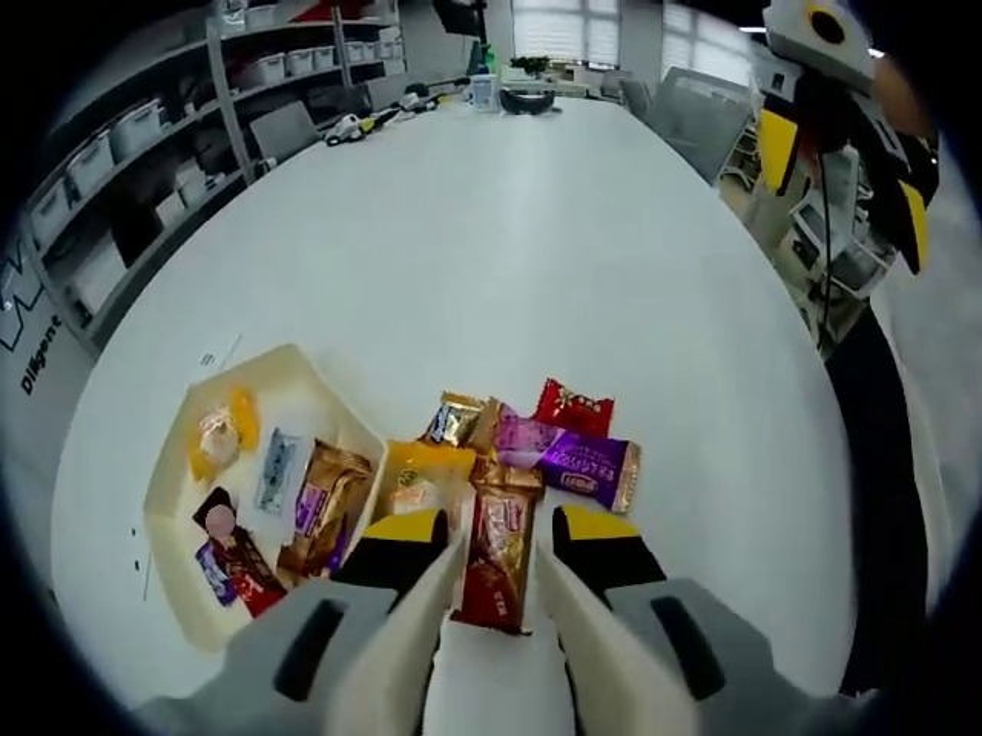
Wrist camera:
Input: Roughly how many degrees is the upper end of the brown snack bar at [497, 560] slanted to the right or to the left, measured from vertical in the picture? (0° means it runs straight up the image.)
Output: 9 deg right
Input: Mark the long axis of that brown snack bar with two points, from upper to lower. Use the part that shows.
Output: [508, 488] and [486, 631]
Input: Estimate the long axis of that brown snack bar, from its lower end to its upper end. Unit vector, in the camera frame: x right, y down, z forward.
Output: x=0.16, y=-0.80, z=0.57
